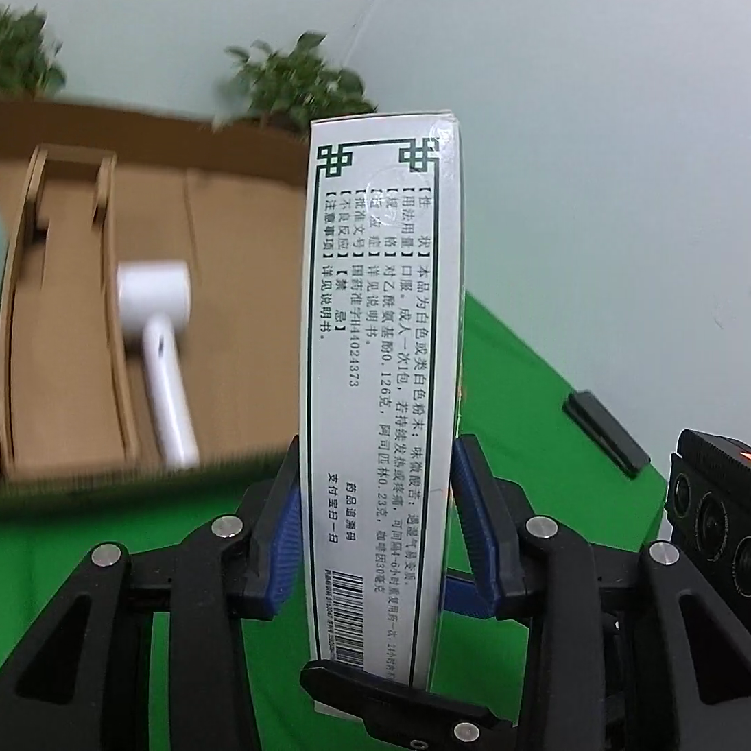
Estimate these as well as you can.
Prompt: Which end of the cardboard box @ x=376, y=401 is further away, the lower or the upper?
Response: lower

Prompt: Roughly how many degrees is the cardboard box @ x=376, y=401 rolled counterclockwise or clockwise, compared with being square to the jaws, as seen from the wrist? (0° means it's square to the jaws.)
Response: 1 degree CW

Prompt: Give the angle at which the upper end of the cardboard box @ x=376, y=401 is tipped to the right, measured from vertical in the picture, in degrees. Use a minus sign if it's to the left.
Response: 1

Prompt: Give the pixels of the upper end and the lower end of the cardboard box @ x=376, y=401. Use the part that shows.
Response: x=382, y=110 and x=374, y=688

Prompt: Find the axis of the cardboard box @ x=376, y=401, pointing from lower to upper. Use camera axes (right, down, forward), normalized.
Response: (0.01, -0.99, -0.12)

